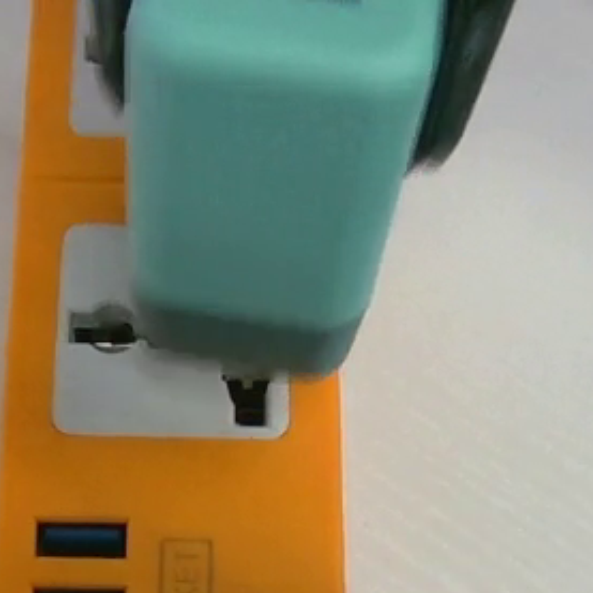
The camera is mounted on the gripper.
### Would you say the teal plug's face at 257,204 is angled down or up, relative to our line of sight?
down

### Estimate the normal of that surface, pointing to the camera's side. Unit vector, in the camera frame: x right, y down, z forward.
[-0.08, 0.71, -0.70]

